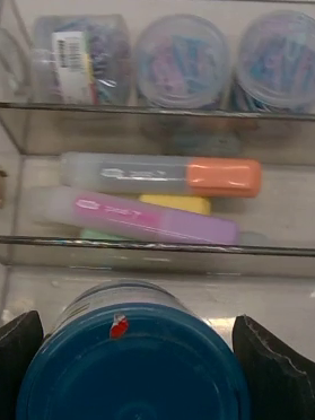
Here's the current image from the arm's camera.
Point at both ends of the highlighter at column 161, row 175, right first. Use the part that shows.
column 261, row 180 and column 61, row 170

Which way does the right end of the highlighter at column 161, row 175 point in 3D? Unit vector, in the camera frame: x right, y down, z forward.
[0.99, 0.06, -0.12]

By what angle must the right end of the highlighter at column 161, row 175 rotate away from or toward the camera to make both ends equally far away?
turn it 7° away from the camera

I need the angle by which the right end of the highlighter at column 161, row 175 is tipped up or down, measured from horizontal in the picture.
3° down

